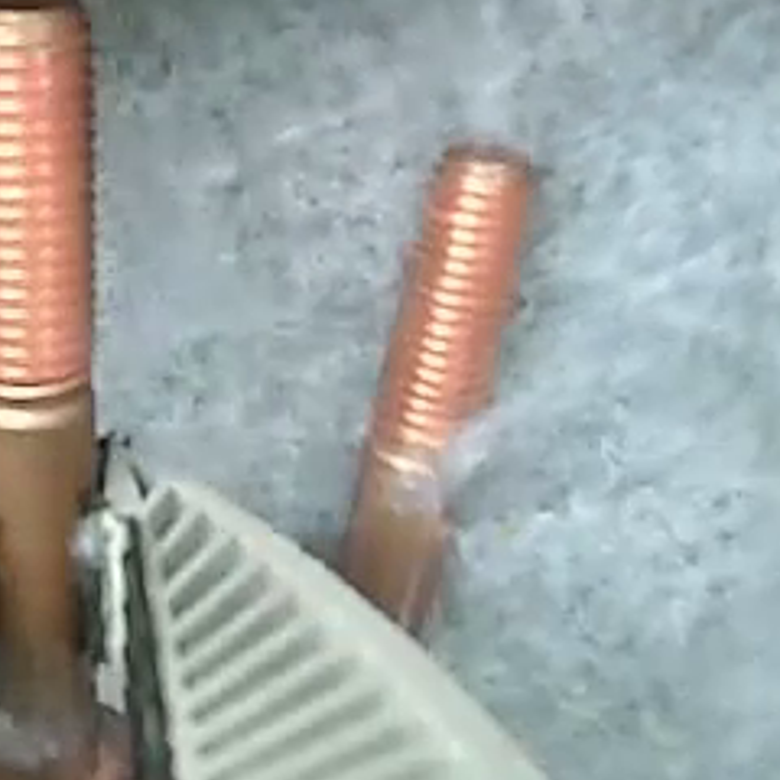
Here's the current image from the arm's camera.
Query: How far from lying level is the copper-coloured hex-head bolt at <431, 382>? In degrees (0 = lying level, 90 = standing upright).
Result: 1°.
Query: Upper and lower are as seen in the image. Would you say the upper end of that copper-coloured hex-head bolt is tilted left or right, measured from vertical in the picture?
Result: Right.
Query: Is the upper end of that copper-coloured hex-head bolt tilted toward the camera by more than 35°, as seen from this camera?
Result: No.
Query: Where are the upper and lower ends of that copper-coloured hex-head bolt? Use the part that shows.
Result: <496, 147> and <366, 617>
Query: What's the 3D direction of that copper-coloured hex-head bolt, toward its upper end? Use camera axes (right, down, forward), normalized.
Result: x=0.24, y=-0.88, z=-0.41
